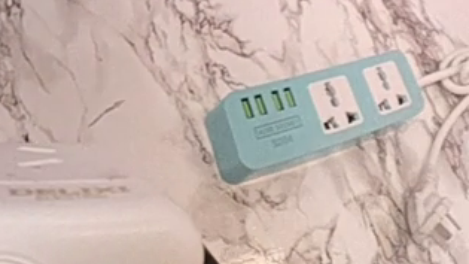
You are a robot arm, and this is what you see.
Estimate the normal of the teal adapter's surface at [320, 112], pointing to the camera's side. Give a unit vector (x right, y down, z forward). [0.39, -0.34, -0.86]
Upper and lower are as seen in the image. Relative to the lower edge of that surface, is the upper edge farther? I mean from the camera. Yes
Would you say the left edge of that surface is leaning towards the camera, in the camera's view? Yes
